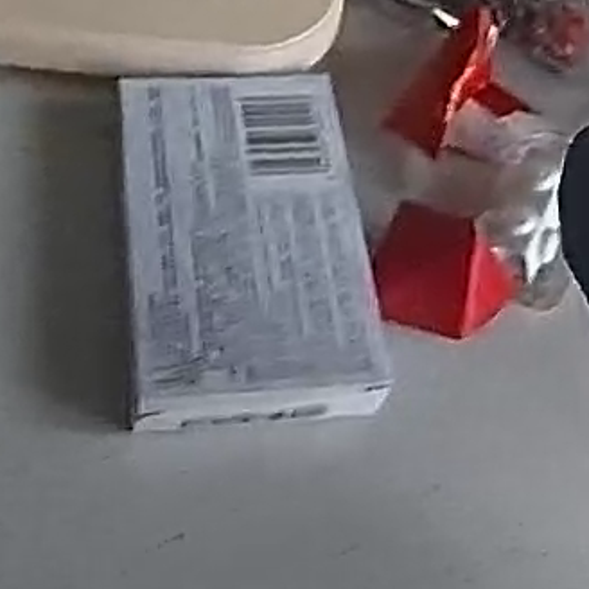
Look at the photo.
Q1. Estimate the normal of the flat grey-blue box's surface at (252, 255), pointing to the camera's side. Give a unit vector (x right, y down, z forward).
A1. x=0.16, y=-0.46, z=-0.87

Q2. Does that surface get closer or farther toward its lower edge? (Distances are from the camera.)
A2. Closer

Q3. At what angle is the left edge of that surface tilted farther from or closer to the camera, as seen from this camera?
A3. Closer by 9°

